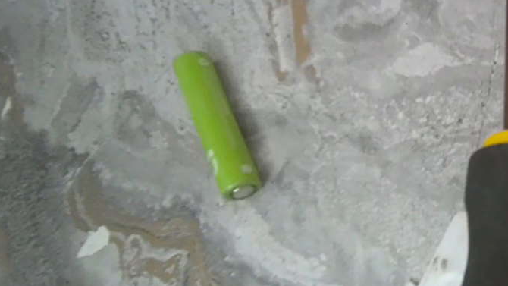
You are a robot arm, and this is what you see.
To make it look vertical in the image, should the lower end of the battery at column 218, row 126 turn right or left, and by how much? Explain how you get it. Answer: Ends: lower column 246, row 197; upper column 188, row 52
Result: Turn it 22 degrees left
